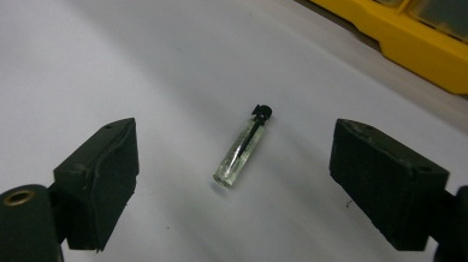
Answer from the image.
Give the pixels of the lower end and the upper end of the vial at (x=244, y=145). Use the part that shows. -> (x=220, y=184) and (x=268, y=106)
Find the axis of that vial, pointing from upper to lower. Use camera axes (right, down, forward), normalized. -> (-0.49, 0.75, -0.44)
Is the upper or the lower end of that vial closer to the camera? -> lower
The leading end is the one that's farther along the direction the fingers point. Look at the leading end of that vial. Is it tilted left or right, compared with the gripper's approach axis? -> right
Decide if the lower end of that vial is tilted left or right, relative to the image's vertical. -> left
